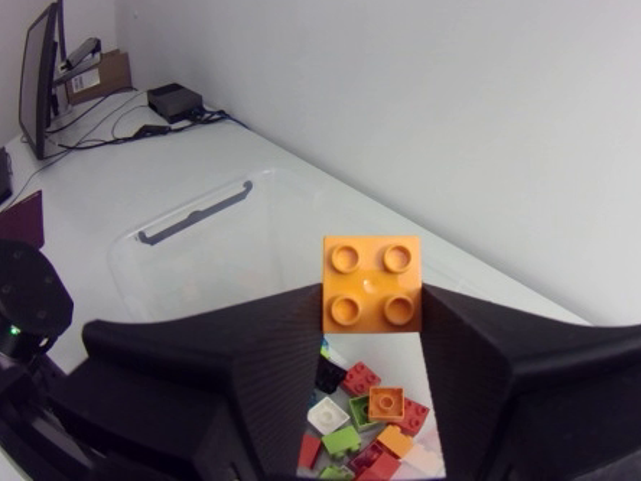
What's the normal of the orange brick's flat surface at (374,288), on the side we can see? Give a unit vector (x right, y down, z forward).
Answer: (-0.17, -0.10, -0.98)
